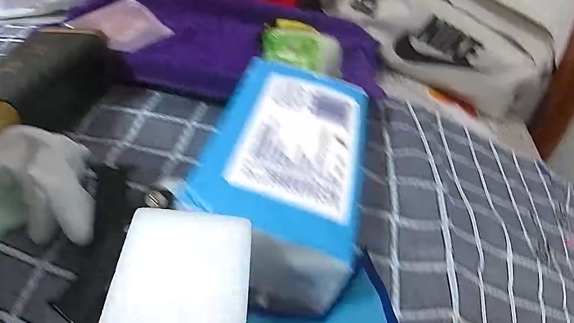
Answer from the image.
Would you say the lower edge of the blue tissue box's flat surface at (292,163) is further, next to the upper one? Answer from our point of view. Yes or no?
No.
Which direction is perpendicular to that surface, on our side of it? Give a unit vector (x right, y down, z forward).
[0.21, -0.71, -0.68]
